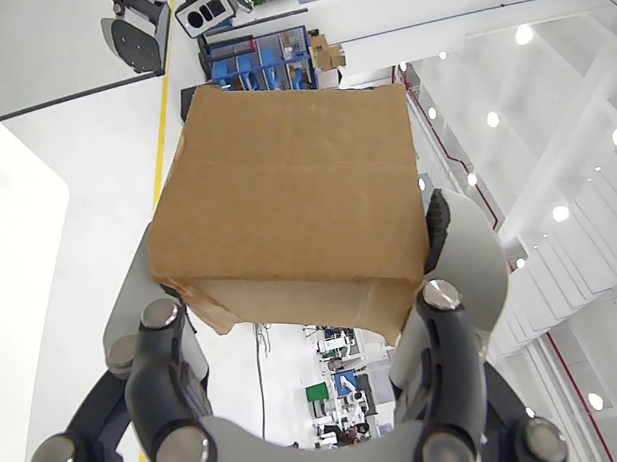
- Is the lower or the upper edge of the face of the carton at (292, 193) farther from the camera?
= the upper edge
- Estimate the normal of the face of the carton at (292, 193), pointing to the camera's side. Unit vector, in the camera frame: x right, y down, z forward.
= (-0.08, -0.44, -0.89)
